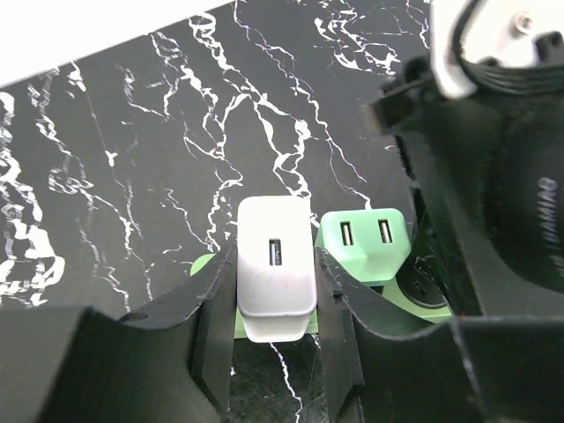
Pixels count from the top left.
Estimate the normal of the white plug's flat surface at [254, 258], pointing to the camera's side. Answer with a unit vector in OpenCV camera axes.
[0.02, -0.53, -0.85]
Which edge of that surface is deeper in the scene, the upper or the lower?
Upper.
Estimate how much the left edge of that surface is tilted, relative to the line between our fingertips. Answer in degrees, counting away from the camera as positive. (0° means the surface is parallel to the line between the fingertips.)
-1
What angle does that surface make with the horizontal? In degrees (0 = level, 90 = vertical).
8 deg.
